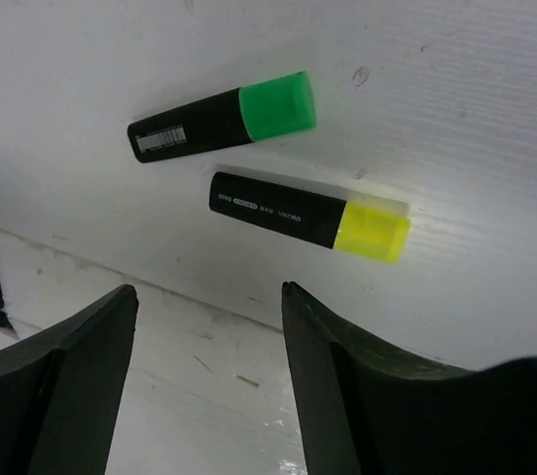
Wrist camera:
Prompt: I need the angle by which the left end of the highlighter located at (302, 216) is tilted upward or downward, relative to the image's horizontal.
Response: 17 degrees upward.

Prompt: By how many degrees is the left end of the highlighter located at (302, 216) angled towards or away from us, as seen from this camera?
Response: 7 degrees away from us.

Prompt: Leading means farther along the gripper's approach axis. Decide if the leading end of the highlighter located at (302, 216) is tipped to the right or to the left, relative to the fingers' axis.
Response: To the left.

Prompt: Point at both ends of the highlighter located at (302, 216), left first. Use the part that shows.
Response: (209, 188) and (403, 247)

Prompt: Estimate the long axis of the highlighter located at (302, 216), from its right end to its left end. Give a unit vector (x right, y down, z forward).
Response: x=-0.94, y=-0.30, z=0.18

